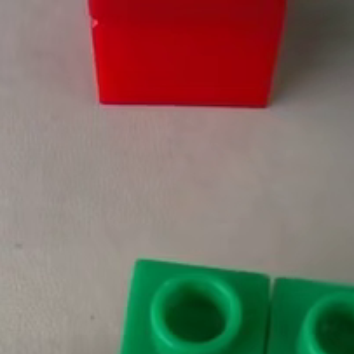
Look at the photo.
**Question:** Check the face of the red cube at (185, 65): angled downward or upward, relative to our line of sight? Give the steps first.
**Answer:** Normal (right, down, forward): [0.02, 0.81, -0.59]
Result: Downward.

